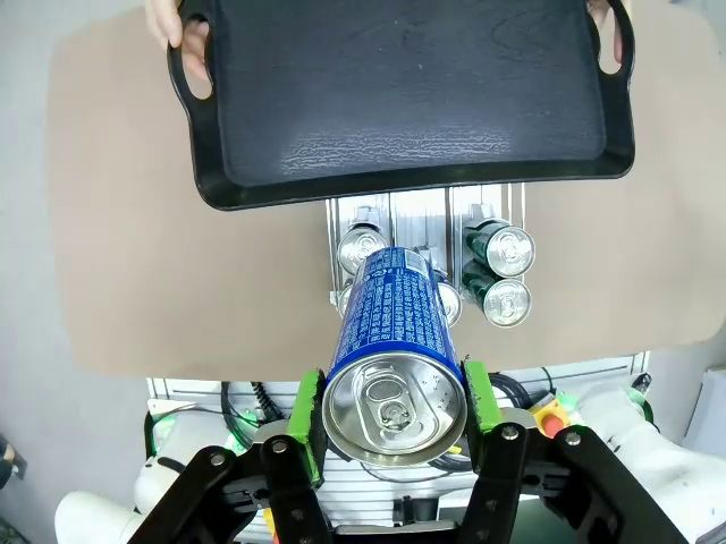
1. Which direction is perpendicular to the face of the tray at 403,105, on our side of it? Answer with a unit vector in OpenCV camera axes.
(-0.02, 0.24, -0.97)
